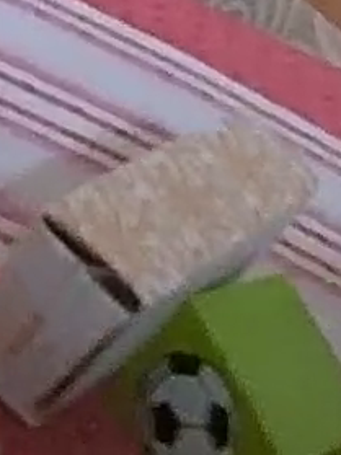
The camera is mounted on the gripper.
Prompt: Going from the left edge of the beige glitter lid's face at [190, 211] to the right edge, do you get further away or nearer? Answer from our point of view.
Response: further away

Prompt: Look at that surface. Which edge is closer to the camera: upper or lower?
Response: lower

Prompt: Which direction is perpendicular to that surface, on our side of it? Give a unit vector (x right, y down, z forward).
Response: [0.53, -0.62, -0.58]

